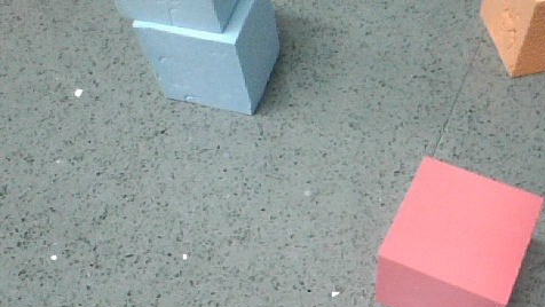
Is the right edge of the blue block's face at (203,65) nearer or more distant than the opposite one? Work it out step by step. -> Normal (right, down, forward): [-0.32, 0.78, -0.54]
Result: nearer
